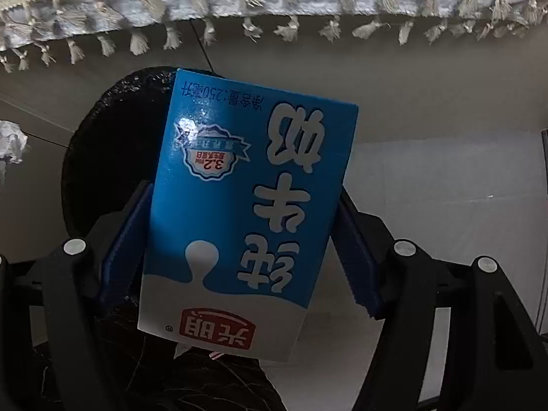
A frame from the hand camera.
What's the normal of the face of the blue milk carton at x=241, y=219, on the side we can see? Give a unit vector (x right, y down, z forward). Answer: (0.06, 0.24, -0.97)
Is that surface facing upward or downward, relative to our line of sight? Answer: Downward.
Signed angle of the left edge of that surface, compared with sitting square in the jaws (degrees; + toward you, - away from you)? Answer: -3
